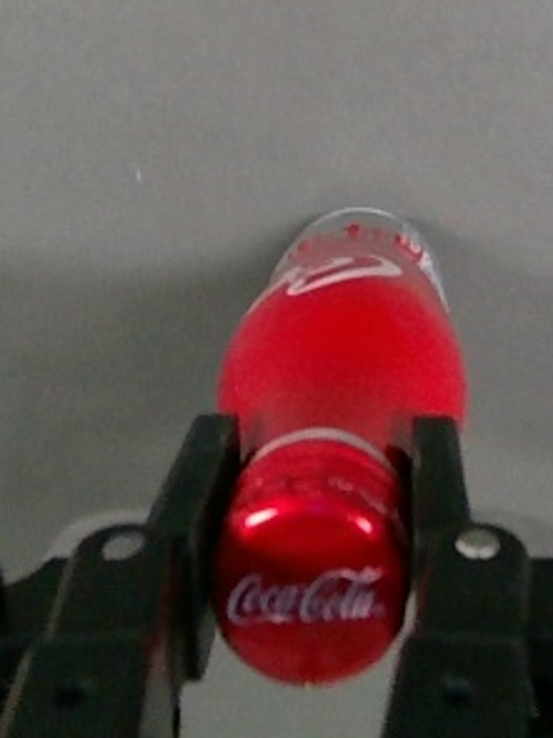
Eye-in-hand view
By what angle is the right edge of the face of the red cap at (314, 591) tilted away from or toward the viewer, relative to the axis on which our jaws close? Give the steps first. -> Normal (right, down, forward): x=-0.11, y=0.40, z=-0.91
Line between the fingertips: x=0.99, y=-0.01, z=-0.11
Result: 0°.
